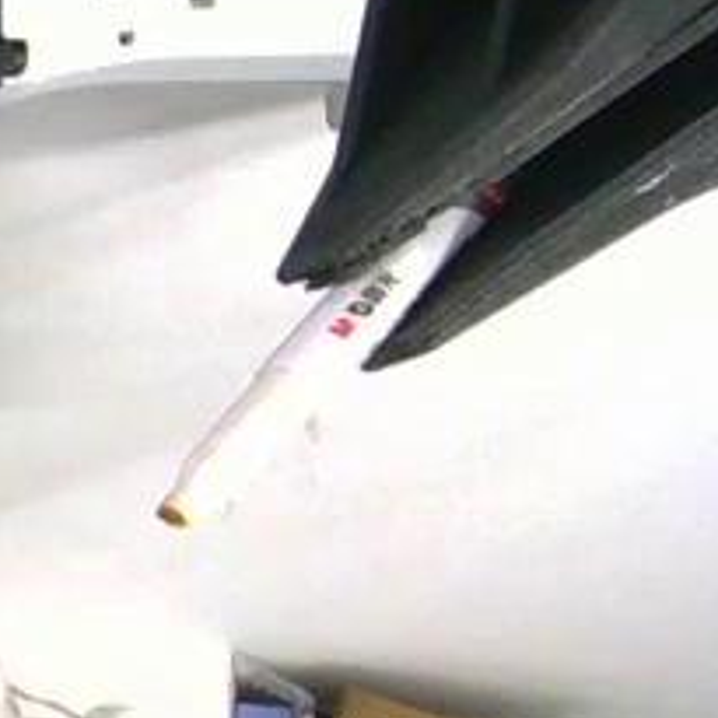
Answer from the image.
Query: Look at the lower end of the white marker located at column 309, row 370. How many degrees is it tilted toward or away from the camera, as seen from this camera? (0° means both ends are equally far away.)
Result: 33° toward.
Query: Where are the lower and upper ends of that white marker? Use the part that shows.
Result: column 168, row 523 and column 465, row 203
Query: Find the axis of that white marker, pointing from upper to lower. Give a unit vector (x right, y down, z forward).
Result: (-0.50, 0.67, -0.55)
